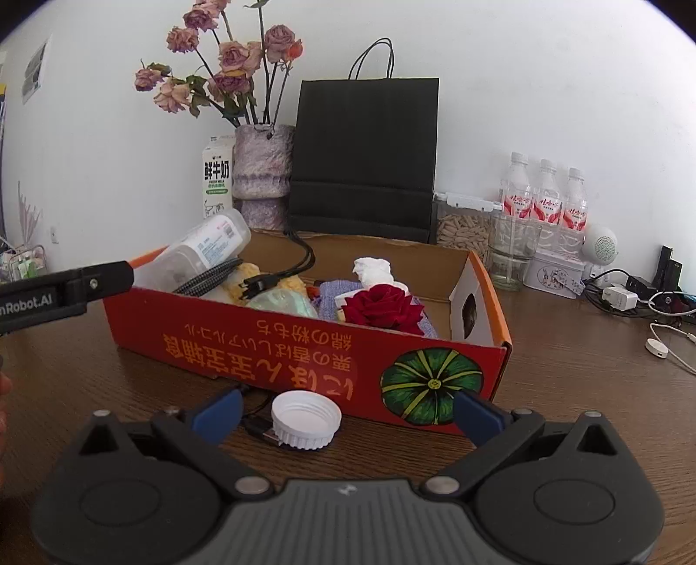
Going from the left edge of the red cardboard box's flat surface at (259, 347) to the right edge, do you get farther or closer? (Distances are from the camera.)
Closer
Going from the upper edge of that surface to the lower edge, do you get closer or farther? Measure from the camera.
Farther
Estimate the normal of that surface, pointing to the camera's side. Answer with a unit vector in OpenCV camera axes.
(-0.26, 0.38, -0.89)
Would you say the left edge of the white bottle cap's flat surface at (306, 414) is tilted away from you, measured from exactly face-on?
No
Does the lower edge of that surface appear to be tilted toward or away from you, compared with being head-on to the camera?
Toward
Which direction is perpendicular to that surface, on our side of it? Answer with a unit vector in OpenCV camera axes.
(0.25, -0.91, -0.34)
